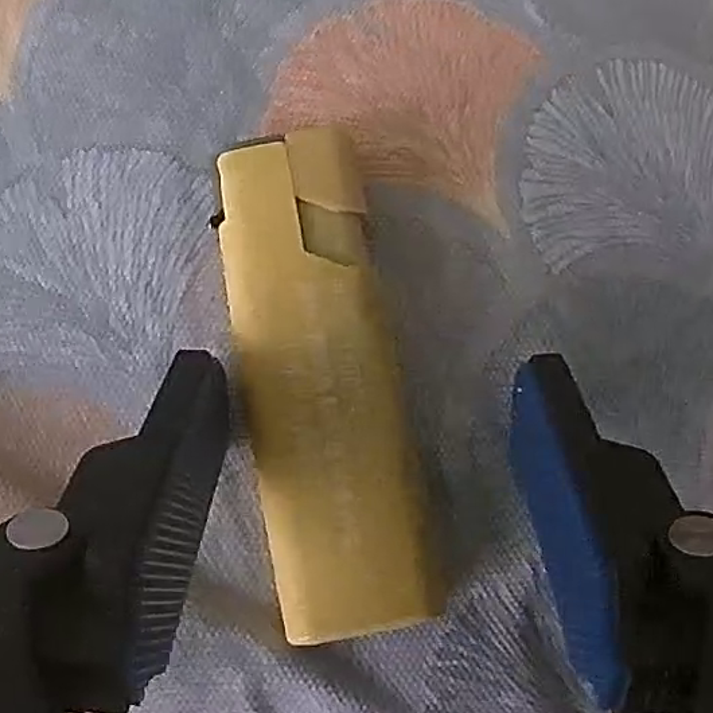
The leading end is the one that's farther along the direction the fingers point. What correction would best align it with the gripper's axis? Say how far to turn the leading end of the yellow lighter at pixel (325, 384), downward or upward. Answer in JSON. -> {"turn": "down", "degrees": 52}
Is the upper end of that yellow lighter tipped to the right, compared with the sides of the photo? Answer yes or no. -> No.
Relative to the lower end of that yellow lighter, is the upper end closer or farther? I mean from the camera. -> Farther.
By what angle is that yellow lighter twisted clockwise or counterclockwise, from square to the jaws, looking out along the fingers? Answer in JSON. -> {"direction": "CCW", "degrees": 15}
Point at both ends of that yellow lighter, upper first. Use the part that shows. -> (276, 130) and (379, 635)
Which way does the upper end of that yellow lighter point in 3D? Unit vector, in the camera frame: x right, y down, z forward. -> x=-0.20, y=-0.97, z=0.15
